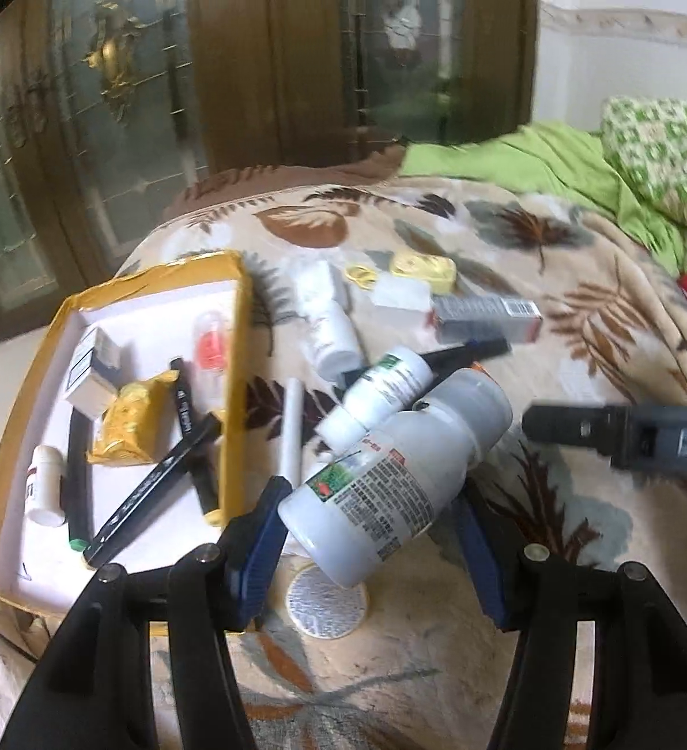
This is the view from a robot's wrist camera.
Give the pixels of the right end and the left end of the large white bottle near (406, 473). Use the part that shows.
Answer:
(498, 385) and (309, 555)
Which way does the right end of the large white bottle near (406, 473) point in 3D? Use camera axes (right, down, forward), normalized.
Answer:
x=0.76, y=-0.52, z=0.38
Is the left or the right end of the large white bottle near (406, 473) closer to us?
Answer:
The left end.
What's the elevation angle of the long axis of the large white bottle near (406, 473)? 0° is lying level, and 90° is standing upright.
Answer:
0 degrees.
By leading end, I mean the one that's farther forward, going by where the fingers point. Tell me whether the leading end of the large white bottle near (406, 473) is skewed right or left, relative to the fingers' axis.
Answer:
Right.
